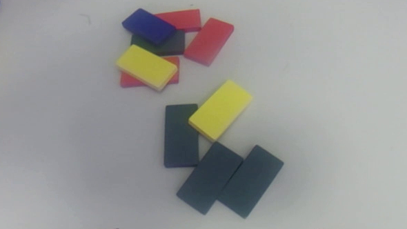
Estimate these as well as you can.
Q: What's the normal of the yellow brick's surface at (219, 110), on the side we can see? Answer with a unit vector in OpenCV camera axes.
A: [0.07, -0.46, -0.89]
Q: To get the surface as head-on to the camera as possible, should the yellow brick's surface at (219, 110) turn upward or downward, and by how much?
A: turn it down by 28°
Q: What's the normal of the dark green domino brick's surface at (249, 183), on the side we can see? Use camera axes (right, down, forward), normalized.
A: [-0.07, -0.46, -0.89]
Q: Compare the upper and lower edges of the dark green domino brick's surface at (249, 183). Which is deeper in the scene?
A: upper
